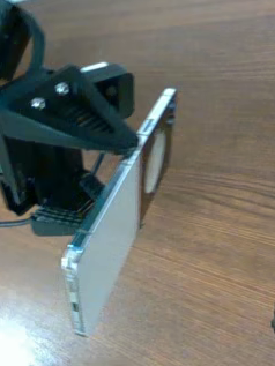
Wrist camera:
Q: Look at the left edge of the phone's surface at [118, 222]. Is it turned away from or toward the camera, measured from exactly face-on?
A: Toward.
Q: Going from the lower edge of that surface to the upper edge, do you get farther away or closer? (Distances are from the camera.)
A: Closer.
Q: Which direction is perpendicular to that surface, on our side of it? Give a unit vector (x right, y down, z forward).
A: [0.94, 0.22, -0.25]
